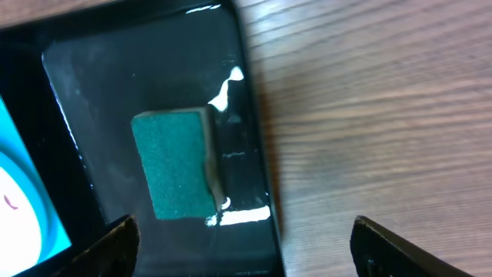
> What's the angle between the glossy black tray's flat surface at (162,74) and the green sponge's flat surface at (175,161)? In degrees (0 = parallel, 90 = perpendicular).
1°
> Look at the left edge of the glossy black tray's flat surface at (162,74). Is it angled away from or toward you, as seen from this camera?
Away
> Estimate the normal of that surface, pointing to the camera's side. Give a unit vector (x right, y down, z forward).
x=-0.09, y=0.33, z=-0.94
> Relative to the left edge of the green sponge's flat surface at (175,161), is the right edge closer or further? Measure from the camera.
Closer
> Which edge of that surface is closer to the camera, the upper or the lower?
Upper
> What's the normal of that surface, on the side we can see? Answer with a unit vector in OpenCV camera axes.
x=-0.09, y=0.31, z=-0.95
